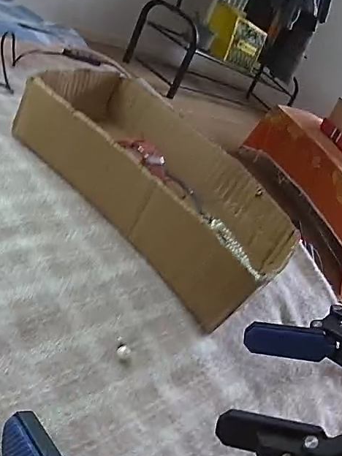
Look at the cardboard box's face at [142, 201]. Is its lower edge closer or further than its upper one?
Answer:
Further.
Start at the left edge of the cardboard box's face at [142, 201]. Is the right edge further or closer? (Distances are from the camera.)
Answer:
Closer.
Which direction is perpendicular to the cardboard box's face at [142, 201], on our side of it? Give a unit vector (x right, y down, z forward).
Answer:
[-0.48, 0.30, -0.83]
